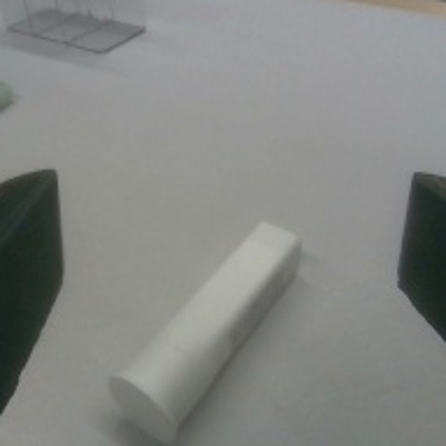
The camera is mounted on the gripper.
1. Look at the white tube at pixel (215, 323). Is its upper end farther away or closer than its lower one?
Farther away.
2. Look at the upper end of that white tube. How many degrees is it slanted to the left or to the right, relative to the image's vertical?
To the right by 40°.
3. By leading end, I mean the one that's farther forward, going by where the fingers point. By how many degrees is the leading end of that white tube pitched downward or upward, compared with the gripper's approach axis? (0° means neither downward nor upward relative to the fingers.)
Upward by 19°.
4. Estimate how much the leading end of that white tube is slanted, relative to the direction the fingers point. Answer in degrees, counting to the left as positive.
-38
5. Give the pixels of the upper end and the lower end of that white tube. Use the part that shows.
(290, 232) and (133, 421)
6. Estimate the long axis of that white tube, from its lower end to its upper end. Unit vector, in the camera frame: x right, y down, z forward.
x=0.55, y=-0.55, z=0.63
